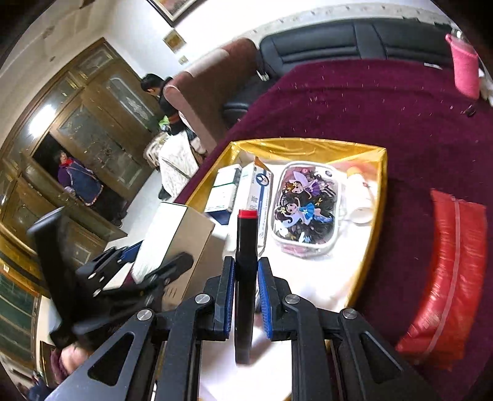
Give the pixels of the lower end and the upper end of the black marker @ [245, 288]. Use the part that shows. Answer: [242, 365] and [247, 209]
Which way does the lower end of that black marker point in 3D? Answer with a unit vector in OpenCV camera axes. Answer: [-0.02, 1.00, 0.00]
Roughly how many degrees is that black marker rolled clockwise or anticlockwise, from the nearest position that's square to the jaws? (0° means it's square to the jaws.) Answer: Clockwise by 1 deg.
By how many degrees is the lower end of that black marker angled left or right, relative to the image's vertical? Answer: Left by 2 deg.
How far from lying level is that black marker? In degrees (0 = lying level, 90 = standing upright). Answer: 33 deg.
